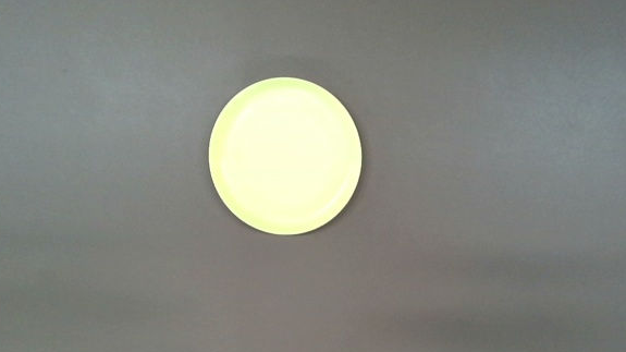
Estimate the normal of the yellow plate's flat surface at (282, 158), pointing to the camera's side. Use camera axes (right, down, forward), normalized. [-0.03, 0.04, -1.00]
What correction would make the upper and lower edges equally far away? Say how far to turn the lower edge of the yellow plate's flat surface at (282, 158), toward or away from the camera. 0°
